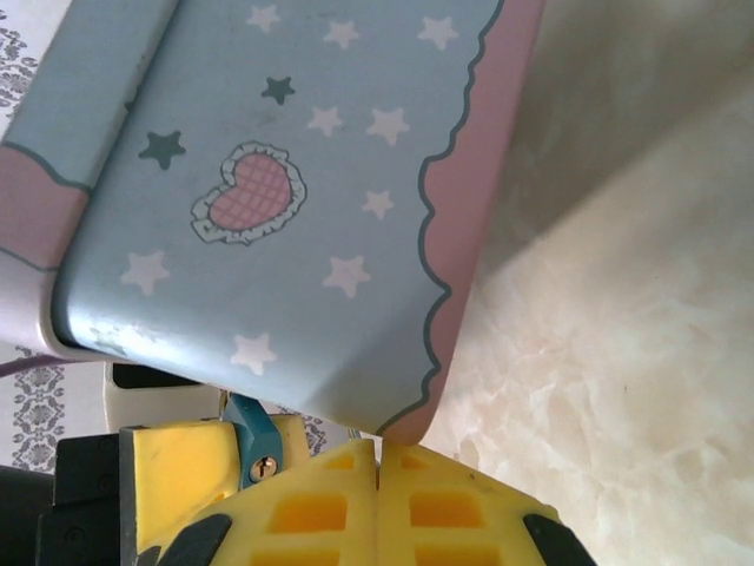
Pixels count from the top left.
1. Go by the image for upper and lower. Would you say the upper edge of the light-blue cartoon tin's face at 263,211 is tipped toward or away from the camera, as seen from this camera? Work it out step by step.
Normal (right, down, forward): (0.03, -0.14, -0.99)
Result: Away from the camera
